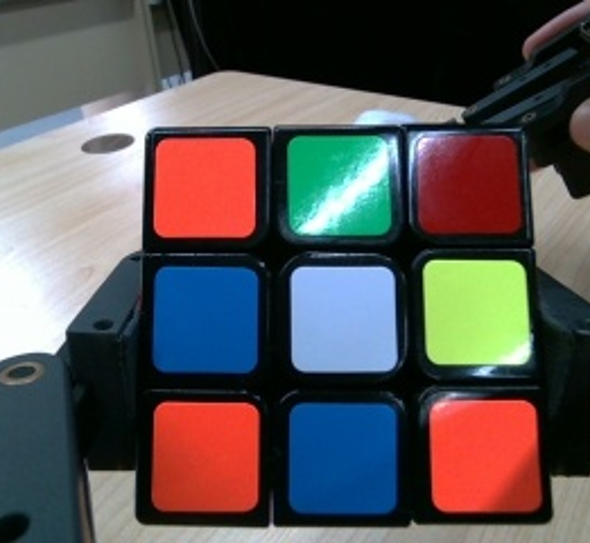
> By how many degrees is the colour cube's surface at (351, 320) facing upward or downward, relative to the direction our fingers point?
23° upward
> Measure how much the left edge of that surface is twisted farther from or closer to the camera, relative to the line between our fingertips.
2° farther from the camera
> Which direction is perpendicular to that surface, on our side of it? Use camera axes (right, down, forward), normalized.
[0.02, -0.08, -1.00]
